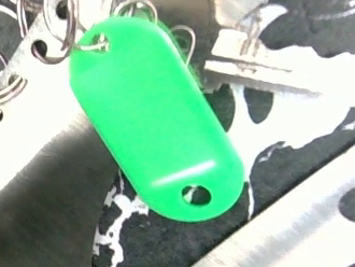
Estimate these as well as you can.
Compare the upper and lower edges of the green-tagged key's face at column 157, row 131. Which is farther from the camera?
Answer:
the lower edge
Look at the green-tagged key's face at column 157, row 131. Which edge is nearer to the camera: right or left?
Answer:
the right edge
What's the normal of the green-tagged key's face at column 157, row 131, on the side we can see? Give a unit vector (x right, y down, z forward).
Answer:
(-0.11, 0.39, -0.91)
